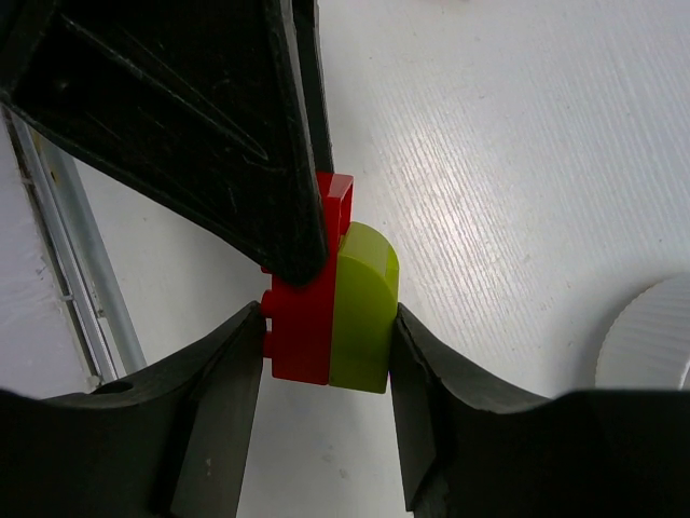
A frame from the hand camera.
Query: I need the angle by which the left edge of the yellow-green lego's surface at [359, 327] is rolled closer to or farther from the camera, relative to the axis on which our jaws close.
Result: Farther by 6°
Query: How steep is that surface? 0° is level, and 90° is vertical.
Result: 21°
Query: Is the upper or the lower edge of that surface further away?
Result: Lower
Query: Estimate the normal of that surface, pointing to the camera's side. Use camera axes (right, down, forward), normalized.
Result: [-0.12, 0.32, -0.94]
